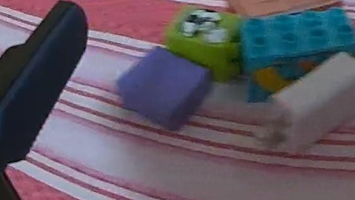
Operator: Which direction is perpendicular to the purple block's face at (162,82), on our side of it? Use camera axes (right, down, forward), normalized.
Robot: x=-0.12, y=-0.60, z=-0.79
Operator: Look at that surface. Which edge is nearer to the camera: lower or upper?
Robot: lower
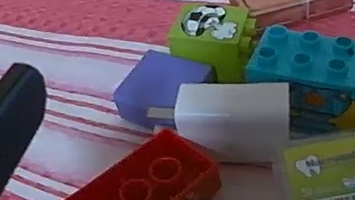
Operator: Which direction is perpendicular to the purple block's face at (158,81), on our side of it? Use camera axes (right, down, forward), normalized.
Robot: x=-0.15, y=-0.64, z=-0.75
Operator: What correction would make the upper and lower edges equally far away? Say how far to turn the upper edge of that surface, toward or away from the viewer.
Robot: turn it toward the viewer by 44 degrees
